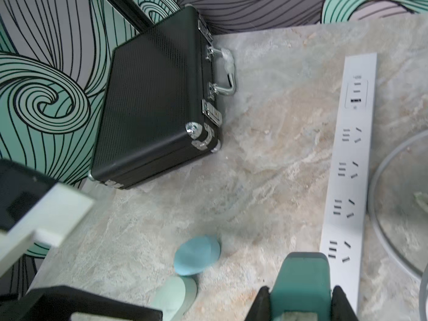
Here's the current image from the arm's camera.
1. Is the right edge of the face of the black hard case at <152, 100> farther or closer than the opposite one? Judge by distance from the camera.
Closer.
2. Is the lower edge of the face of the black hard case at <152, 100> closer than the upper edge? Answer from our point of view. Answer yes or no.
Yes.
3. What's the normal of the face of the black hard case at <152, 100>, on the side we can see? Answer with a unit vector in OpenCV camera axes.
x=-0.59, y=-0.40, z=-0.70
